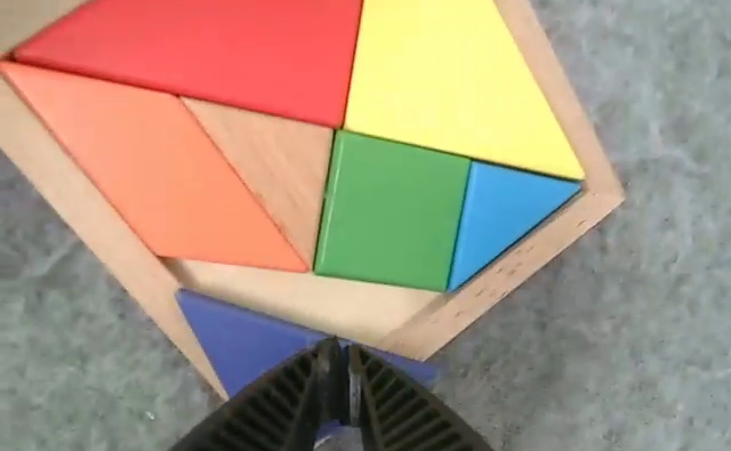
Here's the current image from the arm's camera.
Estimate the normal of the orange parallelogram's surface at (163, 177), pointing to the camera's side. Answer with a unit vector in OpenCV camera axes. x=0.25, y=0.04, z=-0.97
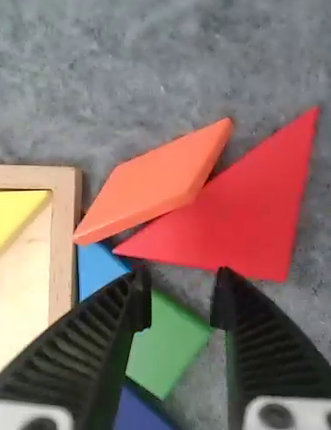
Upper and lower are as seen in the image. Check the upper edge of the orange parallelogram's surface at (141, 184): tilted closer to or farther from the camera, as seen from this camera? Farther from the camera
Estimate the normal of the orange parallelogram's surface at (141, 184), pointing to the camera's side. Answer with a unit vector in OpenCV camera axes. x=-0.40, y=-0.49, z=-0.78
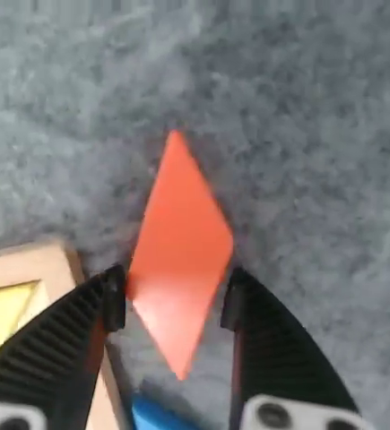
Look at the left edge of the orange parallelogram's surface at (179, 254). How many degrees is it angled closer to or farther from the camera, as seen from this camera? 8° farther from the camera
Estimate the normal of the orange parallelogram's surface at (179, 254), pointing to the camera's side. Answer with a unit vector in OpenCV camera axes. x=-0.09, y=0.26, z=-0.96
